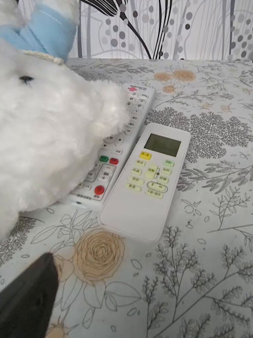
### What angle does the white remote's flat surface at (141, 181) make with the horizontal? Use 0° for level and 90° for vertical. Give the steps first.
Normal (right, down, forward): x=-0.02, y=-0.65, z=-0.76
Up: x=-0.04, y=-0.66, z=-0.75
Result: 1°

